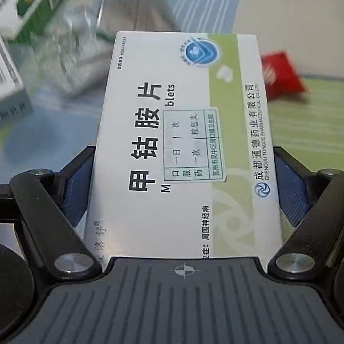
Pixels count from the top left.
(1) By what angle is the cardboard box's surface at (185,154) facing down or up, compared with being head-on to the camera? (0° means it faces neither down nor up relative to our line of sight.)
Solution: Up by 26°
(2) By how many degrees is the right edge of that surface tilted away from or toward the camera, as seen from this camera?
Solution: 0°
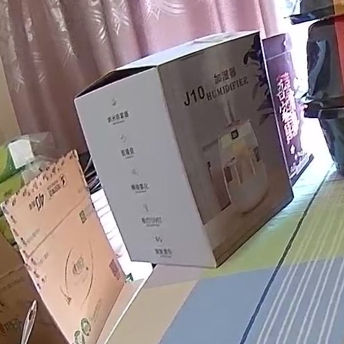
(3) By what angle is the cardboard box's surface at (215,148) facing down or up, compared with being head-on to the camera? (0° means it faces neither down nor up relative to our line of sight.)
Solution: Up by 5°
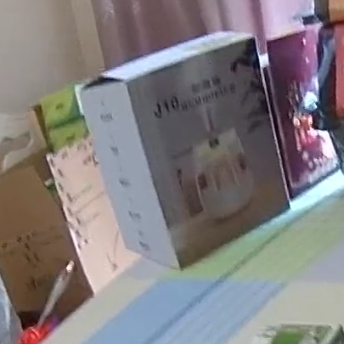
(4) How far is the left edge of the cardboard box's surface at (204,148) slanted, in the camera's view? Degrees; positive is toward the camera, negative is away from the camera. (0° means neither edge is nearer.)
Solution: 28
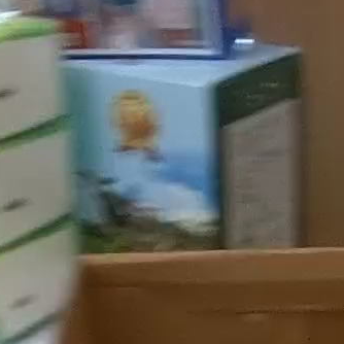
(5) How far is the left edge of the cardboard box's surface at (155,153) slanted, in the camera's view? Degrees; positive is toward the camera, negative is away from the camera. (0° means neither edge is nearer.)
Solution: -41
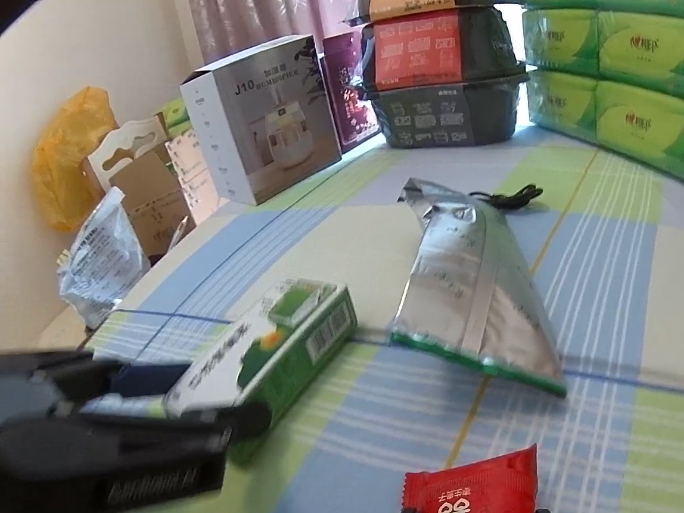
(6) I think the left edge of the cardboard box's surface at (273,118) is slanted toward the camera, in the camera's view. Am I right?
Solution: Yep
